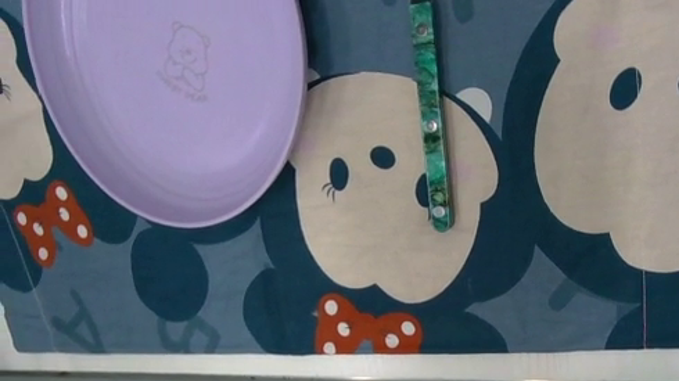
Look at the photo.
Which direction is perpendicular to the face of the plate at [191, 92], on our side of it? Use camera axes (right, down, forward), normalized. [-0.50, 0.13, -0.85]
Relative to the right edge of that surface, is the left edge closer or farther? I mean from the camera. Farther
